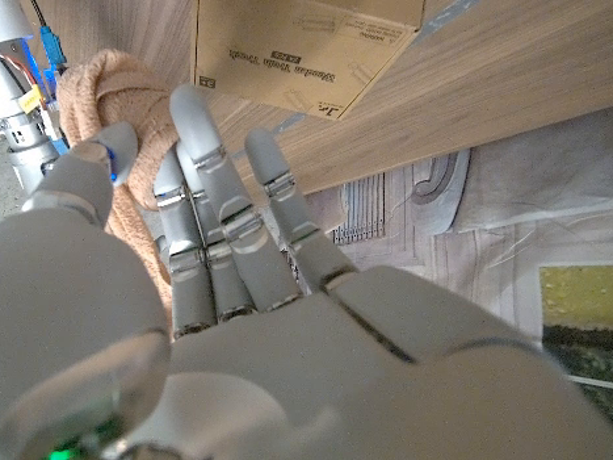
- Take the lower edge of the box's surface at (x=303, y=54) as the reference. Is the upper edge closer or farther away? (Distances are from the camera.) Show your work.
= Normal (right, down, forward): [-0.13, 0.96, -0.26]
Result: Closer.
